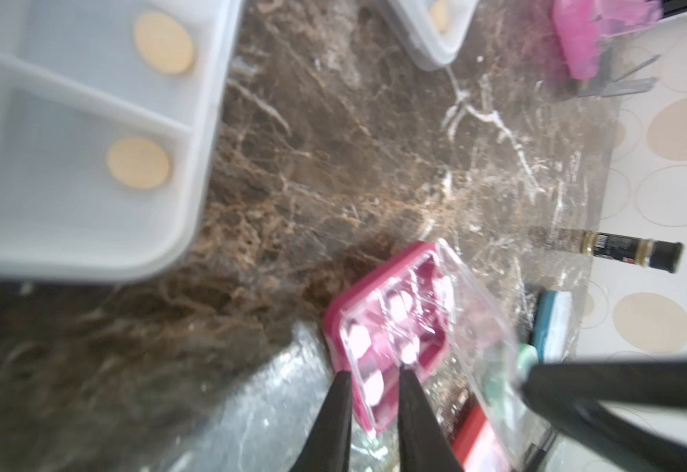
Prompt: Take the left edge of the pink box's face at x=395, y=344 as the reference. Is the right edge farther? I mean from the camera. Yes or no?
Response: yes

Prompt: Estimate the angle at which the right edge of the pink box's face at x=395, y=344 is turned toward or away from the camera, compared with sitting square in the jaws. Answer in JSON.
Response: {"direction": "away", "degrees": 36}

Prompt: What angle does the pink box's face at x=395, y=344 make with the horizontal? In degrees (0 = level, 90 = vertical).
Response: 11 degrees

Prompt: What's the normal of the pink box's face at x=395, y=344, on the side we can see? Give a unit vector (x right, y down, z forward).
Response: x=0.49, y=-0.02, z=-0.87

